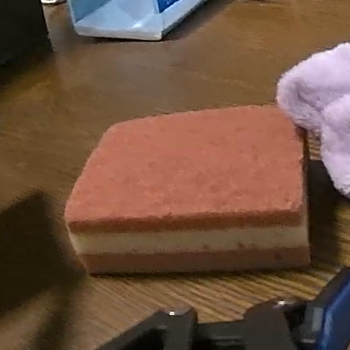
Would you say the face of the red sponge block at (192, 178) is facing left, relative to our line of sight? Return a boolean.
True
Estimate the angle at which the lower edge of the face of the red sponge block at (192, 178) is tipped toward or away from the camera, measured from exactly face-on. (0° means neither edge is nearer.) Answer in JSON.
{"direction": "toward", "degrees": 51}
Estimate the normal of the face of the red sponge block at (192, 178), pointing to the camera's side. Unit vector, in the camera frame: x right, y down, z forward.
x=-0.27, y=-0.76, z=-0.59
